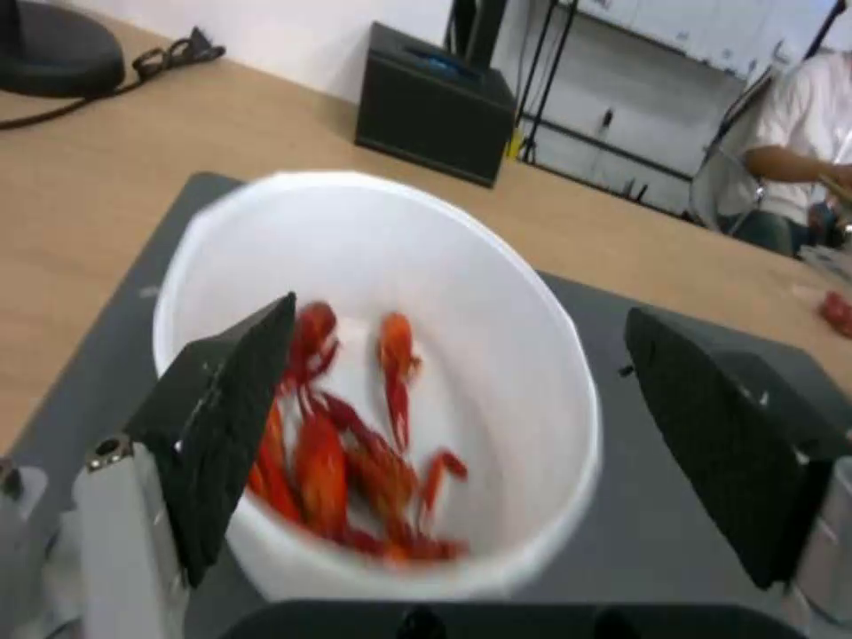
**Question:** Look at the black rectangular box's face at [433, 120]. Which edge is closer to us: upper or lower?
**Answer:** Upper.

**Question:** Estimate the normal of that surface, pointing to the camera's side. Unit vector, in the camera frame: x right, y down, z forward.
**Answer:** x=0.07, y=0.65, z=-0.76

